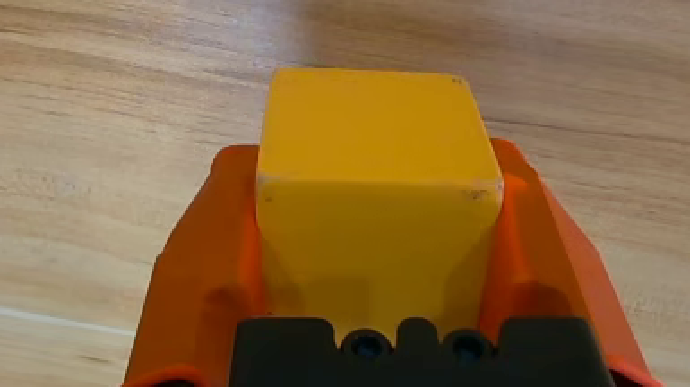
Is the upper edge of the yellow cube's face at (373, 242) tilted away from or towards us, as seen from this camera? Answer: towards
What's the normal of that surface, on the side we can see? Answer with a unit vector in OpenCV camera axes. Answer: [0.01, 0.56, -0.83]
